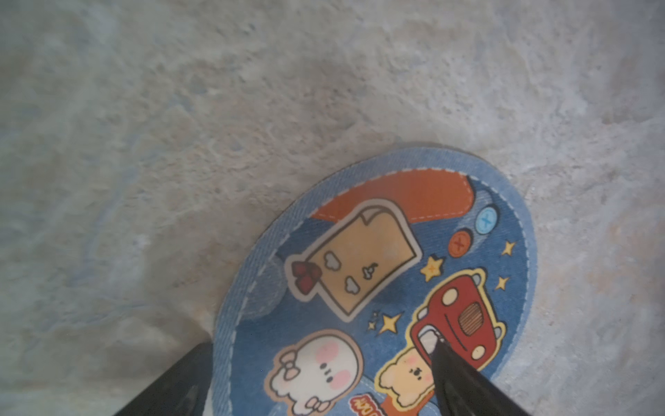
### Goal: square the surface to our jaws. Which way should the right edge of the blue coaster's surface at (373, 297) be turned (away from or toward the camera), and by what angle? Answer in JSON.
{"turn": "toward", "degrees": 16}

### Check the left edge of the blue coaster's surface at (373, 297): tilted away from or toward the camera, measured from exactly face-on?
toward

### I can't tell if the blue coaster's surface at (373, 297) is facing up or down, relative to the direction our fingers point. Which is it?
up

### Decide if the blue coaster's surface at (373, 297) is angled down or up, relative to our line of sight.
down

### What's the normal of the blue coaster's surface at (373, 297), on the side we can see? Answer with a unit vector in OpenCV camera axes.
x=0.30, y=0.27, z=-0.91

